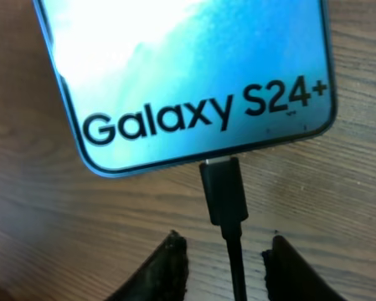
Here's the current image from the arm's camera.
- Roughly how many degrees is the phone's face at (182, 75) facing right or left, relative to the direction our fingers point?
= 7° right
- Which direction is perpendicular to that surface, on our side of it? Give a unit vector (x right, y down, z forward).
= x=-0.06, y=0.18, z=-0.98
